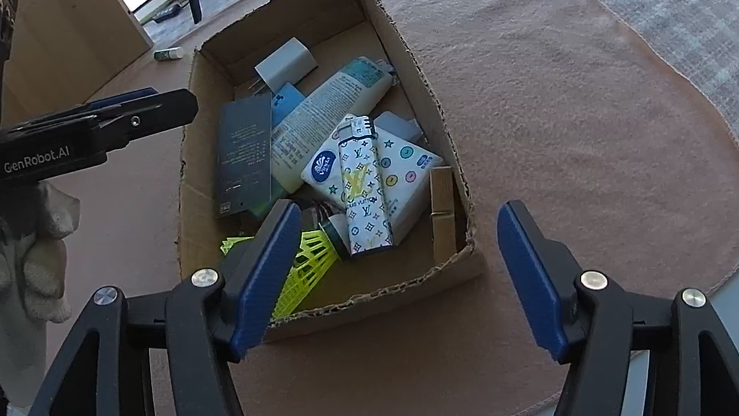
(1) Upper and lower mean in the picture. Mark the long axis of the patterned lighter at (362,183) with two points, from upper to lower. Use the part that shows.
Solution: (351,114) and (374,251)
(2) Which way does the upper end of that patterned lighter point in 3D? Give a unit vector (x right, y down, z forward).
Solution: x=-0.16, y=-0.90, z=0.40
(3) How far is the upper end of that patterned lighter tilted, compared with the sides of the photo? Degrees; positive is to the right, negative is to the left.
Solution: -10
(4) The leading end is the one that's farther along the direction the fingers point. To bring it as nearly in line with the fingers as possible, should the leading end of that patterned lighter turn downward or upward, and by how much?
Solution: Turn it 37° down
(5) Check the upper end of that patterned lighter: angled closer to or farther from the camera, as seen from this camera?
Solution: Farther
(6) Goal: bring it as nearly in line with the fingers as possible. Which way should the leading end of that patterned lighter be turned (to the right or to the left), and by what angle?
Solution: Turn it 14° right
